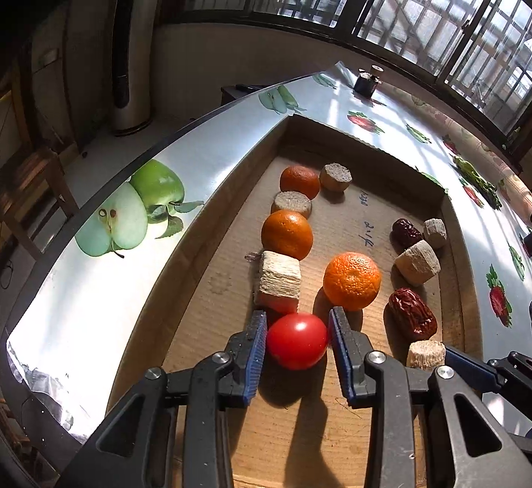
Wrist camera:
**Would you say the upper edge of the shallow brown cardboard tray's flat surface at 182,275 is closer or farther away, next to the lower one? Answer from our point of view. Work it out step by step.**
Normal (right, down, forward): x=0.95, y=0.25, z=-0.21
Result: Closer.

